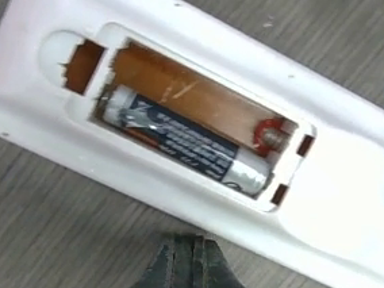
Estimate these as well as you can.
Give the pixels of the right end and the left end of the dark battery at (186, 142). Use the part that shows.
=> (265, 185) and (105, 97)
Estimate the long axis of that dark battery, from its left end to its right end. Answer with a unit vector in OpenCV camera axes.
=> x=0.87, y=0.48, z=0.06
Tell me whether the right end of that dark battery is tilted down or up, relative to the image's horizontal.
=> down
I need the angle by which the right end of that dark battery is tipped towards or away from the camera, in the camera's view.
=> away by 3 degrees
